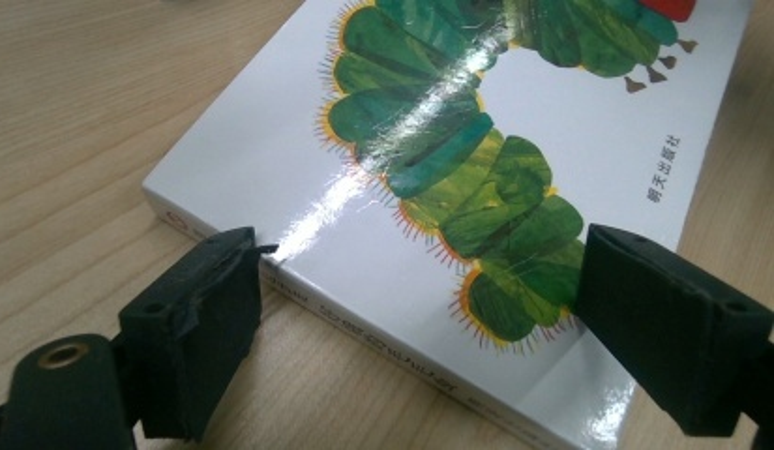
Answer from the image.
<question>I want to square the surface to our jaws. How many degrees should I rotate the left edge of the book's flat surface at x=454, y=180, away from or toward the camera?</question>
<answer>Turn it away from the camera by 8°.</answer>
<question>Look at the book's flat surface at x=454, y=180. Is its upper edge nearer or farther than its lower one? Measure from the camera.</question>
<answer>Farther.</answer>
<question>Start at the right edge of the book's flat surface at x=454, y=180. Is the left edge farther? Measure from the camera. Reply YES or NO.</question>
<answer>NO</answer>
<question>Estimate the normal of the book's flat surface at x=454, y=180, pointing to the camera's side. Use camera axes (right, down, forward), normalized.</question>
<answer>(0.16, -0.37, -0.92)</answer>
